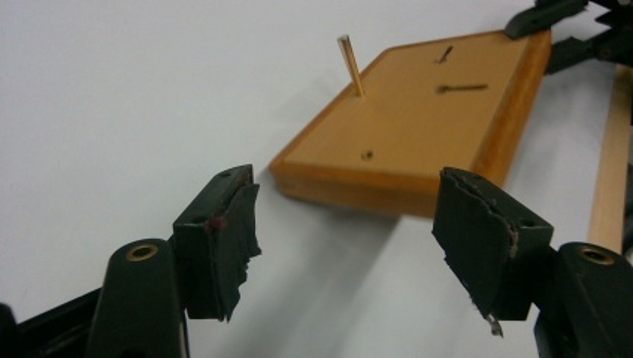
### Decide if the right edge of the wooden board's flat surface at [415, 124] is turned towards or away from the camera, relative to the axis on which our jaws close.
Towards the camera.

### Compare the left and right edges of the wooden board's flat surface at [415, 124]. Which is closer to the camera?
The right edge.

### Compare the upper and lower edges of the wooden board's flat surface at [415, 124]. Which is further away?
The upper edge.

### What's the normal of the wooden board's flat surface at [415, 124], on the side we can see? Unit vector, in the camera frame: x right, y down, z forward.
[-0.33, -0.75, -0.57]

